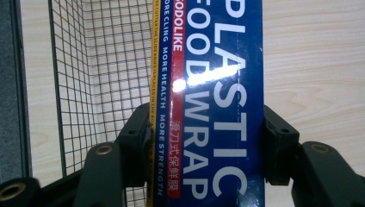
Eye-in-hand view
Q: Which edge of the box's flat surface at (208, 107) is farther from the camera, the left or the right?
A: The right edge
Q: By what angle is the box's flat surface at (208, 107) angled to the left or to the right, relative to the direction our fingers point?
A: 5 degrees to the right
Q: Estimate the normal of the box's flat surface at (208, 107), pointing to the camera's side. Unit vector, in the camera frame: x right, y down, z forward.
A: (0.08, -0.12, -0.99)
